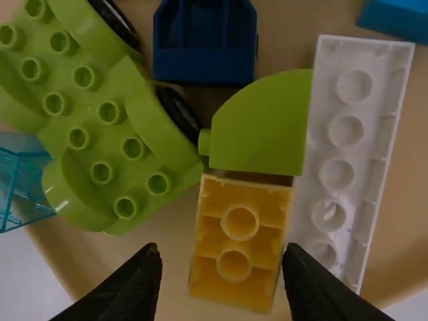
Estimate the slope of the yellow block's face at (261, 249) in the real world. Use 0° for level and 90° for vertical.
6°
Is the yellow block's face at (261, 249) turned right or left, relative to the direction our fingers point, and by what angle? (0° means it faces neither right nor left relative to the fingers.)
6° left
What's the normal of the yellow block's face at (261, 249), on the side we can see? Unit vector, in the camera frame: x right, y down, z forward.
x=-0.12, y=0.01, z=-0.99
